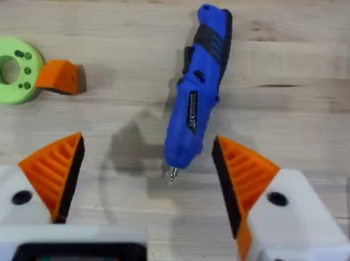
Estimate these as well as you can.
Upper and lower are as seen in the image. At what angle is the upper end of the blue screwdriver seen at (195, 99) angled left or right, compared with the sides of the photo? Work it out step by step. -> Ends: upper (222, 7); lower (171, 183)
Result: 16 deg right
